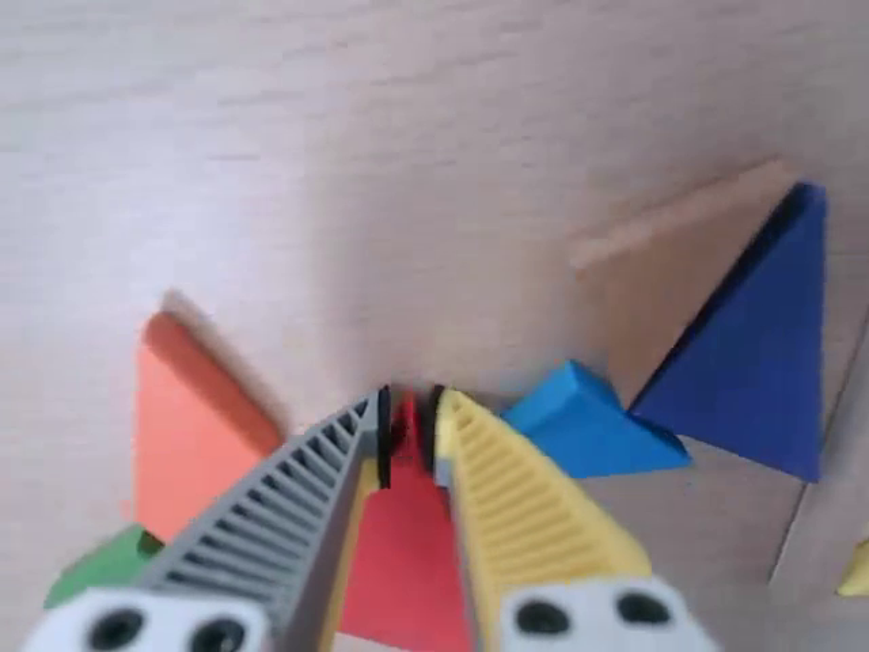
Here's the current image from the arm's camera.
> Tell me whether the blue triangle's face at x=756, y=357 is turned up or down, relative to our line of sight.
Down.
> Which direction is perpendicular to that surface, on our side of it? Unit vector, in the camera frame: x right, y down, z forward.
[-0.06, 0.59, -0.80]
